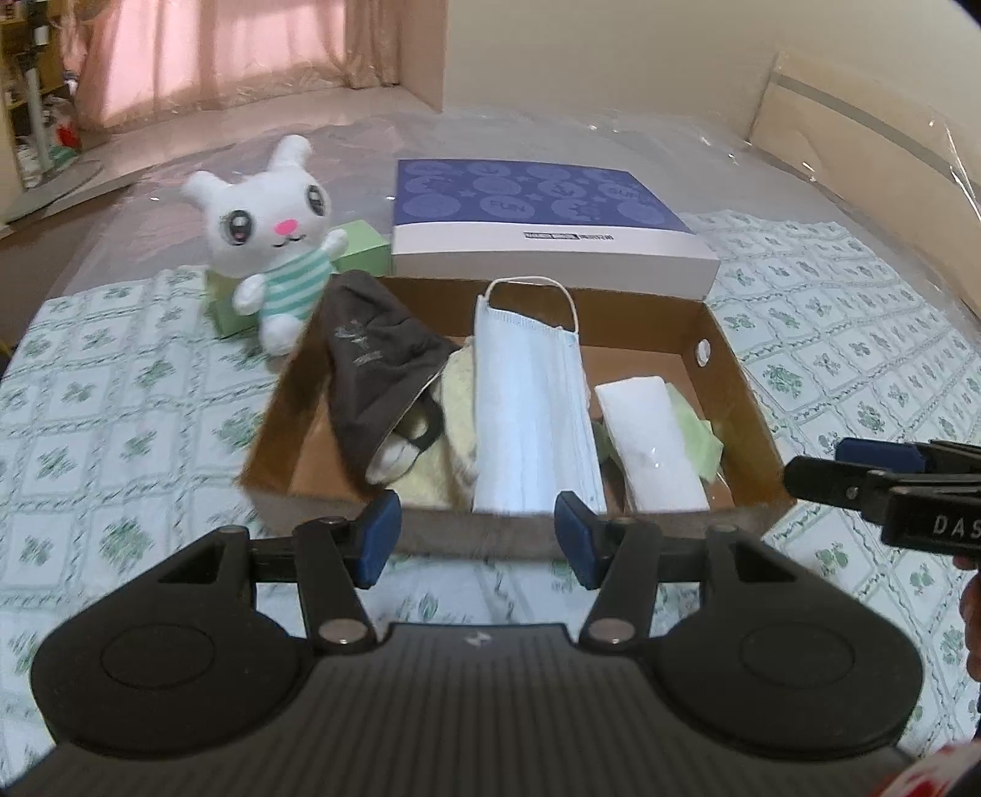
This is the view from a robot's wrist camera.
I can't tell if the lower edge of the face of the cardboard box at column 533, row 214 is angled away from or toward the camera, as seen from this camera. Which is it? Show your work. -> Normal (right, down, forward): [0.08, -0.66, -0.74]
Result: Toward the camera
